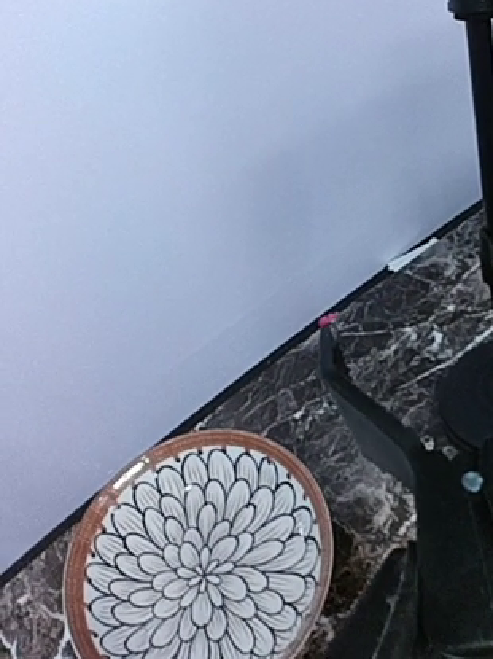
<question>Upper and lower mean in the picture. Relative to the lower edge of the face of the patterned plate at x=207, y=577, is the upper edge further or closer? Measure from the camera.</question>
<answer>Further</answer>
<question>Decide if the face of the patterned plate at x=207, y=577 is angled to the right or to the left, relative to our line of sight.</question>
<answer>To the left</answer>
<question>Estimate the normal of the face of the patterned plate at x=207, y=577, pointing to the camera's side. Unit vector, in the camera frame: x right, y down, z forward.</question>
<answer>(-0.39, -0.71, -0.58)</answer>
